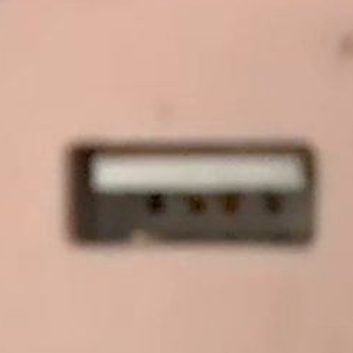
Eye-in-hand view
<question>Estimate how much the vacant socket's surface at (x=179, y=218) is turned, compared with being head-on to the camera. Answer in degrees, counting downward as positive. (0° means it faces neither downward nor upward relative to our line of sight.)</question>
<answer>5</answer>
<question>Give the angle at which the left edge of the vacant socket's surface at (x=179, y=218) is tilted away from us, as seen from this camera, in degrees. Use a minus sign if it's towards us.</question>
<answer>9</answer>
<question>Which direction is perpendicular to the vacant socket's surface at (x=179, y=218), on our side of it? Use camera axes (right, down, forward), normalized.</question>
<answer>(-0.16, 0.04, -0.99)</answer>
